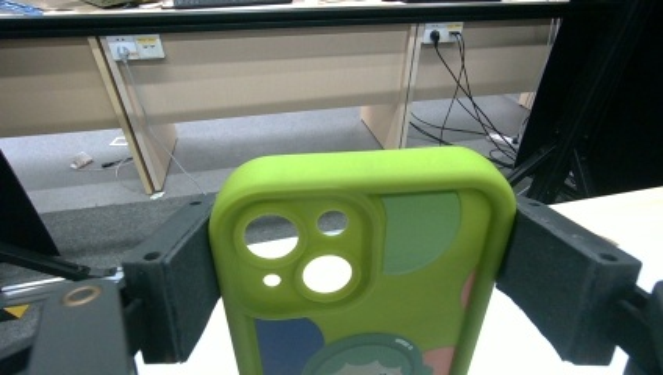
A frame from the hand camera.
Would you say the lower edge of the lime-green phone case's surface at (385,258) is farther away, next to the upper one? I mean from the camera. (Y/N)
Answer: Y
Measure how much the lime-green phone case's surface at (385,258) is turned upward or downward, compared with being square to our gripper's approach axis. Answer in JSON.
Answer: {"direction": "down", "degrees": 5}
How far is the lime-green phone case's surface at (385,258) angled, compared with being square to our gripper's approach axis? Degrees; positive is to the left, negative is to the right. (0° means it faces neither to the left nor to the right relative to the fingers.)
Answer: -5
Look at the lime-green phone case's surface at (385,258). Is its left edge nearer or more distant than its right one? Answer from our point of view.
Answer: nearer
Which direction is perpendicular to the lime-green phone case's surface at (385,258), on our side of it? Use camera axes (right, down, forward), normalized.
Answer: x=0.08, y=0.39, z=-0.92
